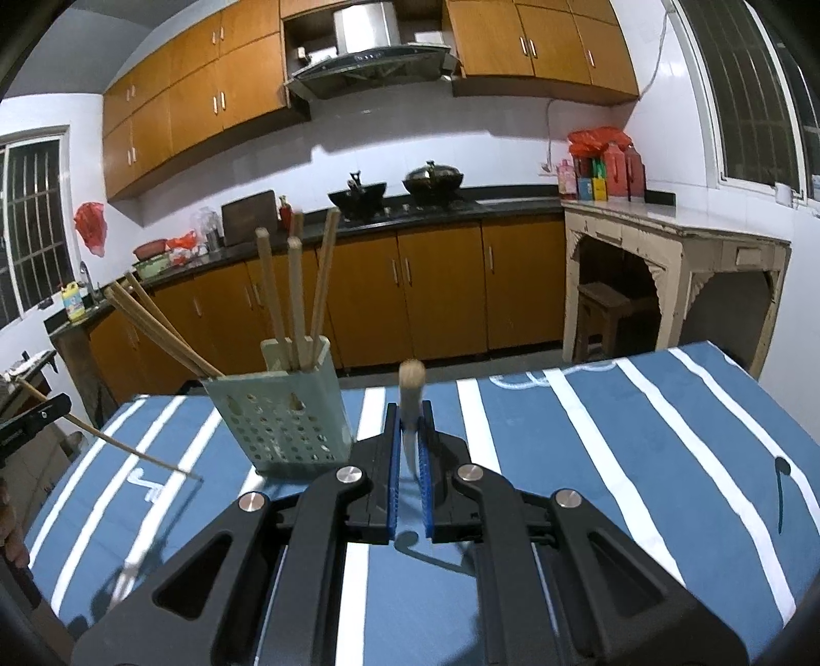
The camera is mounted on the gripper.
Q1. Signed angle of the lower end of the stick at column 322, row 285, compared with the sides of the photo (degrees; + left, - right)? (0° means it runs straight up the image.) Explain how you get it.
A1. Ends: lower column 313, row 364; upper column 334, row 207
Result: 8

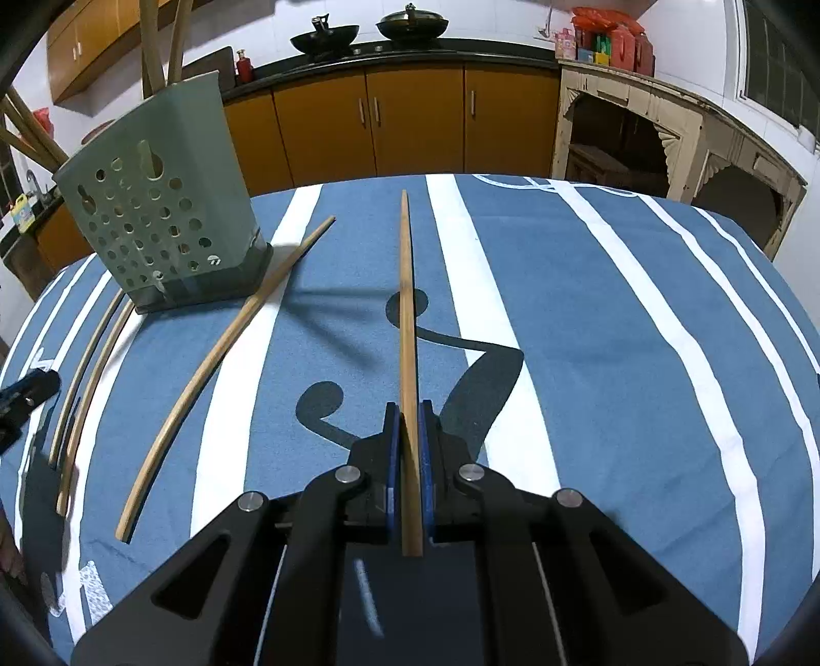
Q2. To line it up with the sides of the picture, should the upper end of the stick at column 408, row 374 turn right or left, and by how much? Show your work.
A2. Ends: upper column 405, row 190; lower column 412, row 556
Result: turn it right by 1°

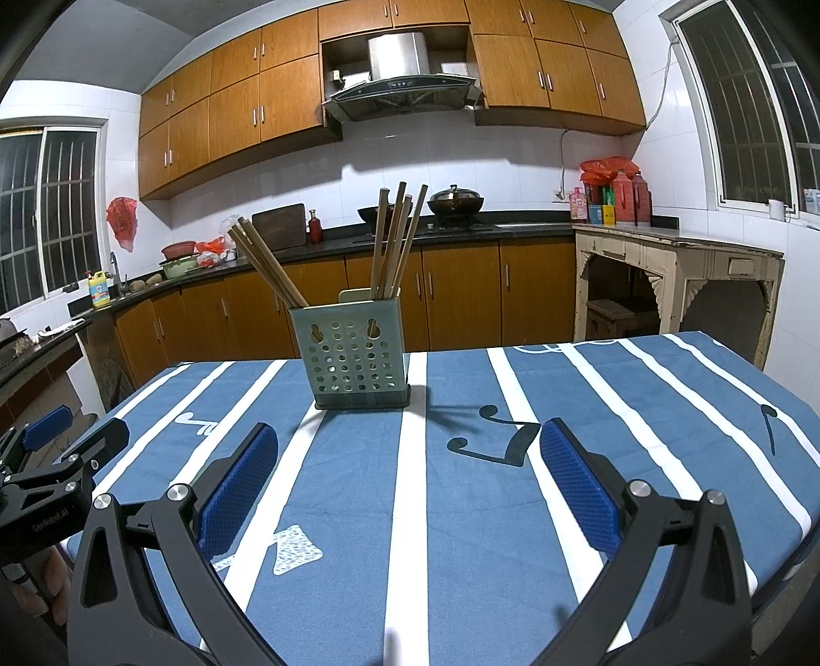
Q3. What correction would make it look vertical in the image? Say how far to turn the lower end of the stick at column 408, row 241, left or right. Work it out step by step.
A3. Ends: lower column 393, row 298; upper column 425, row 184
Result: turn it right by 16°

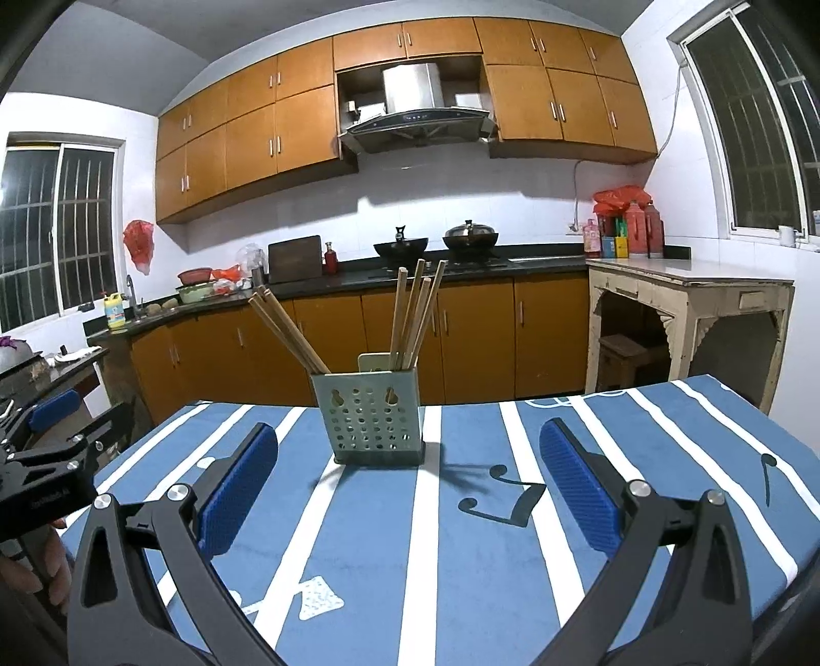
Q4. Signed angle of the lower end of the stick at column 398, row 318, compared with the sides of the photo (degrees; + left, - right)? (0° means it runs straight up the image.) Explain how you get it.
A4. Ends: lower column 392, row 370; upper column 404, row 267
Result: 7

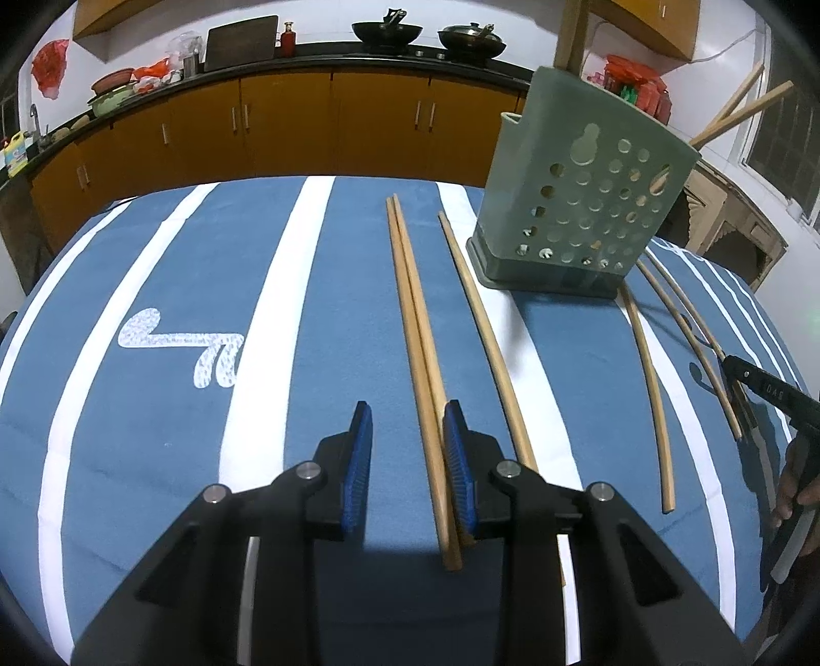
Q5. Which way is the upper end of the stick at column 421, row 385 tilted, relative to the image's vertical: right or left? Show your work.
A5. Ends: upper column 388, row 198; lower column 453, row 571
Result: left

